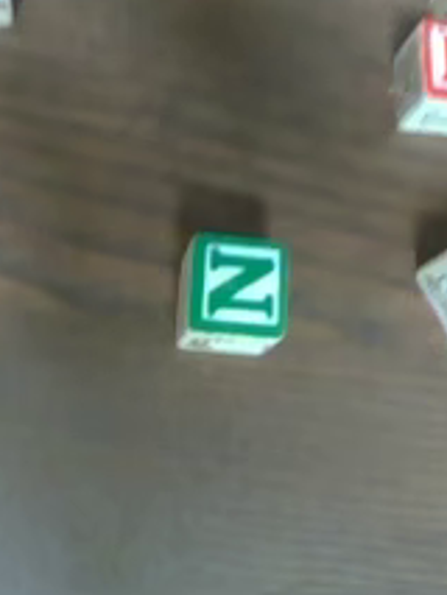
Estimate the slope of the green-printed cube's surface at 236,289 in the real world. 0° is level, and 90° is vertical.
1°
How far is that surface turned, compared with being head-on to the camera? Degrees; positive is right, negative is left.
9
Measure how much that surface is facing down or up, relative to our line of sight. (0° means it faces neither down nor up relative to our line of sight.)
12° up
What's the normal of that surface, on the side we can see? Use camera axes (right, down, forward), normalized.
(0.14, -0.20, -0.97)
